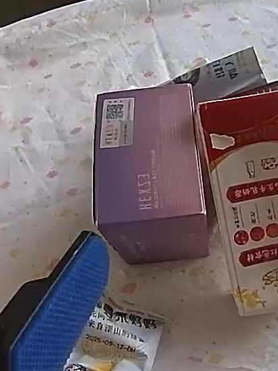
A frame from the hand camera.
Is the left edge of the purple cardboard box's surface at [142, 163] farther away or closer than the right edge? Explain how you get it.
Normal (right, down, forward): [-0.17, -0.41, -0.90]
Result: farther away
